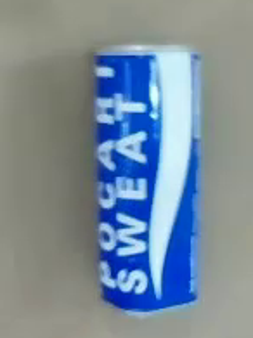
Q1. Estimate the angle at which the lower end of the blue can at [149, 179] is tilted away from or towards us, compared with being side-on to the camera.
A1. away by 12 degrees

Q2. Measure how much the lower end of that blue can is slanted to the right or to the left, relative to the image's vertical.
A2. 0 degrees

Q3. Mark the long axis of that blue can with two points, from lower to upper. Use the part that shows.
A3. [148, 312] and [149, 46]

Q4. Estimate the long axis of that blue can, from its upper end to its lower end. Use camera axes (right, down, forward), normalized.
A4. (0.00, 0.98, 0.19)

